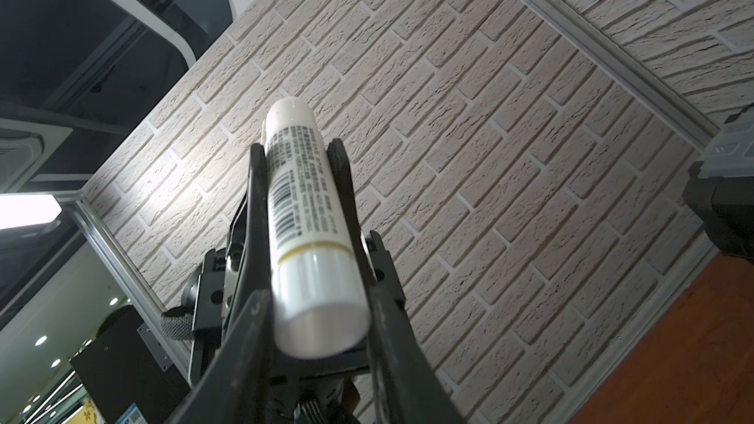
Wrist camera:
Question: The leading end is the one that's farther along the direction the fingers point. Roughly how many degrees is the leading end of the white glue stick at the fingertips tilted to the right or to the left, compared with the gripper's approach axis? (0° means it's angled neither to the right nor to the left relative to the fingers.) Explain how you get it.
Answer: Ends: upper <287, 97>; lower <325, 356>
Axis, lower to upper (right, down, forward): x=-0.28, y=-0.73, z=0.62
Fingers: x=-0.12, y=-0.66, z=0.74
Result: Left by 10 degrees.

